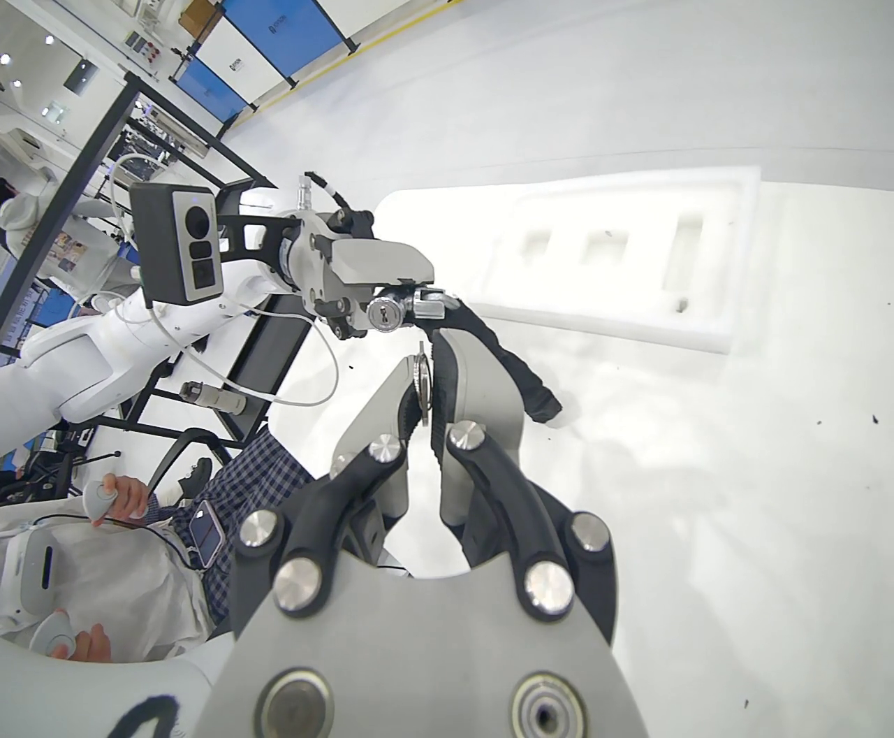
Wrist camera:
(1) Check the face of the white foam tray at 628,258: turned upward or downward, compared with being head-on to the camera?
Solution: Up.
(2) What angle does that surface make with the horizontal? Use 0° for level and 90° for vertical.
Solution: 1 degree.
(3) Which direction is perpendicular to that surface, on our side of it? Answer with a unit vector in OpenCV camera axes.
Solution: [-0.51, -0.31, -0.80]
